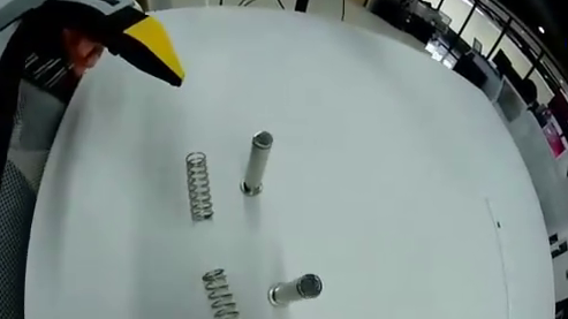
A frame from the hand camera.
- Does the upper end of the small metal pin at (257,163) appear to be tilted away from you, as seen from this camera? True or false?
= False.
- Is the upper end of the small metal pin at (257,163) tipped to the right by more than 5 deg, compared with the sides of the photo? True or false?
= True.
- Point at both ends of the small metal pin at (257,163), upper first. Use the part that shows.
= (264,131) and (248,195)
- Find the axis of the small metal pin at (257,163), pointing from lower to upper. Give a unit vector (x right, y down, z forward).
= x=0.24, y=-0.56, z=-0.79
